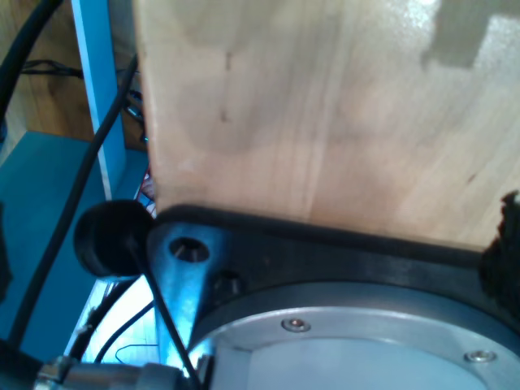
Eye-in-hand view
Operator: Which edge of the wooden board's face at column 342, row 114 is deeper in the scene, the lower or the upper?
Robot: the lower edge
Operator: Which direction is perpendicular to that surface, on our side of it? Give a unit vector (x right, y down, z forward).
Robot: [-0.13, 0.70, -0.70]
